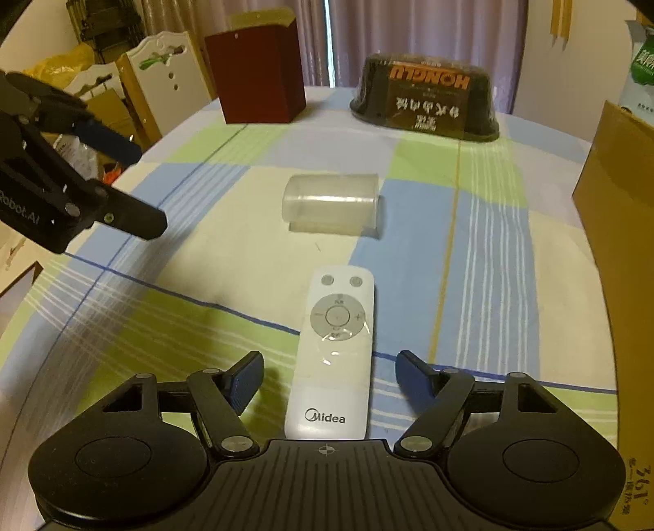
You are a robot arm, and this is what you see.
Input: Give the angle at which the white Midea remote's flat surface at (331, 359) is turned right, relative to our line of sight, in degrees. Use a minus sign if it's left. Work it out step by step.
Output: Normal (right, down, forward): [-0.07, -0.64, -0.76]
Result: -4
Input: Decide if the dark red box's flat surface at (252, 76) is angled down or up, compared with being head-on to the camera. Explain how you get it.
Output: Normal (right, down, forward): [-0.26, 0.77, -0.58]
Result: down
